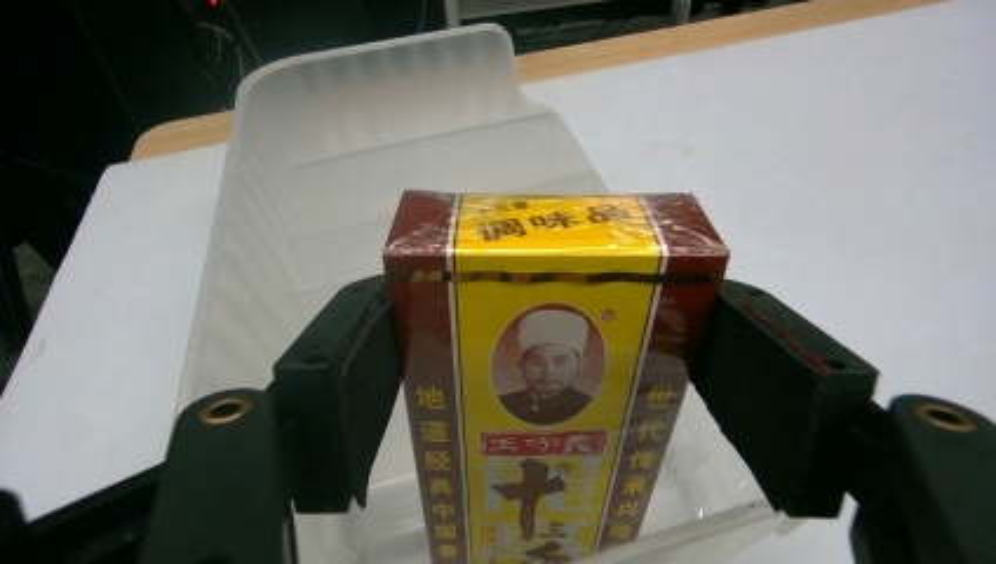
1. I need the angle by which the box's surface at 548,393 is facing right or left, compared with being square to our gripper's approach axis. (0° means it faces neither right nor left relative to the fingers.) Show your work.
Normal (right, down, forward): x=0.01, y=0.48, z=-0.88
Fingers: x=0.00, y=-0.30, z=0.95
Result: 0 deg
